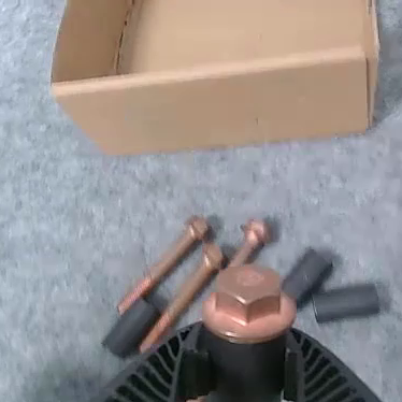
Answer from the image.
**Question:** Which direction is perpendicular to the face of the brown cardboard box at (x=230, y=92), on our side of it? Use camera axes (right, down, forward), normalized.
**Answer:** (-0.11, 0.88, -0.46)

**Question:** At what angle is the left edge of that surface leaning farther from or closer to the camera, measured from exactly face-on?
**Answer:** 8 deg farther

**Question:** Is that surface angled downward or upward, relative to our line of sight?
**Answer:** down

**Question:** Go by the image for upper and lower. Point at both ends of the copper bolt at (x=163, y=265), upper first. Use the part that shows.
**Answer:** (x=206, y=220) and (x=119, y=312)

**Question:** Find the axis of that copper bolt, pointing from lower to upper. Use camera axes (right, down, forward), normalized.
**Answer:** (0.68, -0.73, 0.05)

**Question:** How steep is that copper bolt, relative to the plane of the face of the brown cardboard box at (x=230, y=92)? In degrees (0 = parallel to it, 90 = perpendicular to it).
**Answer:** 48 deg

